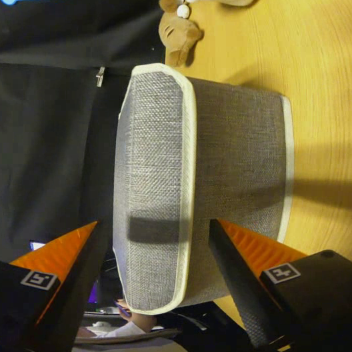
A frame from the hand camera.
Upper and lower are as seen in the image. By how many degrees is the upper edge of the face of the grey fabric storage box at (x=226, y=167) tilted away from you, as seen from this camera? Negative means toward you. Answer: -2
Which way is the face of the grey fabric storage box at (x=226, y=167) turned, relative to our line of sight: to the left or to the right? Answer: right
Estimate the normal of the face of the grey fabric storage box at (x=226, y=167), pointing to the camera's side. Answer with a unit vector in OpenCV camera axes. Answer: (0.42, 0.08, -0.90)
